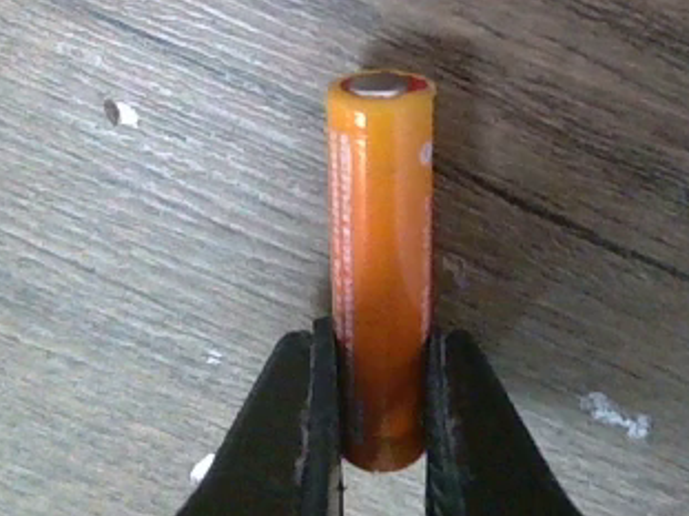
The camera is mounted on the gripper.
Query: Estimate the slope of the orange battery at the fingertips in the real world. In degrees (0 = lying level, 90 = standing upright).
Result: 2°
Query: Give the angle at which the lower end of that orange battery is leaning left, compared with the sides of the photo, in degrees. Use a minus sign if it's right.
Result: 0
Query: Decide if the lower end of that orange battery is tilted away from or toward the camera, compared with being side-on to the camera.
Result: Away
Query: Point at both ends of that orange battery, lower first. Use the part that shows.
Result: (x=383, y=470) and (x=381, y=71)
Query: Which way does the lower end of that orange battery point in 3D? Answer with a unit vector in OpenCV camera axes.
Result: (0.02, 0.87, 0.49)
